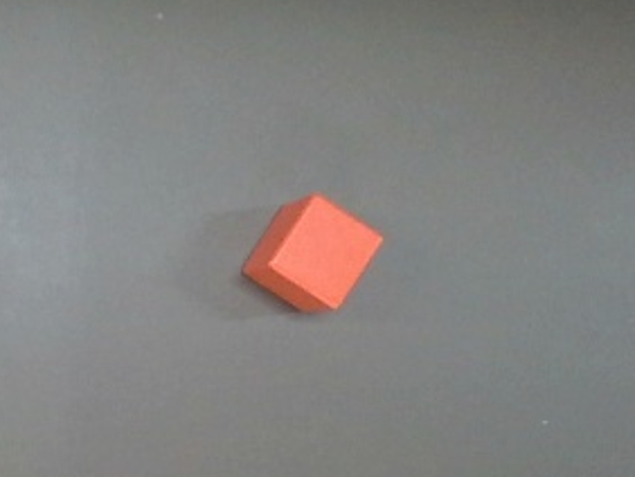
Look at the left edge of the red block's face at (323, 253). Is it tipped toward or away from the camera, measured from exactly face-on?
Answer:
Toward the camera
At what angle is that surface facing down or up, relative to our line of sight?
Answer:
Up by 2°
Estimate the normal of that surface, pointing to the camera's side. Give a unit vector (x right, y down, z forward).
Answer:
x=0.39, y=-0.05, z=-0.92
